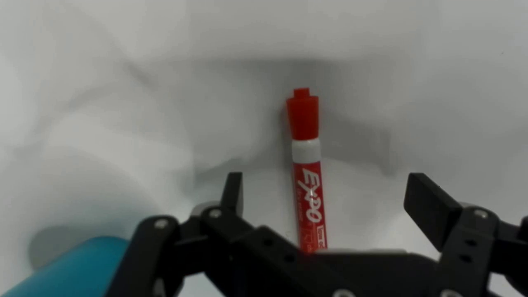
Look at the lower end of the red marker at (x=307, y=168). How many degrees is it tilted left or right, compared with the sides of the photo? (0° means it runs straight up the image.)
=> 4° right
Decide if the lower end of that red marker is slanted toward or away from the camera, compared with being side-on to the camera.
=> away
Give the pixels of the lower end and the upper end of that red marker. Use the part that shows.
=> (x=312, y=252) and (x=302, y=88)
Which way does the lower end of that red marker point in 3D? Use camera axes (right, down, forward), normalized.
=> [0.09, 0.98, 0.19]
